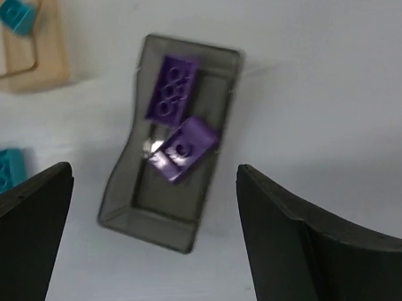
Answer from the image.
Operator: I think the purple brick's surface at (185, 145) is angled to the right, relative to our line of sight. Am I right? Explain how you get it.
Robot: Normal (right, down, forward): [-0.11, -0.02, -0.99]
Result: No
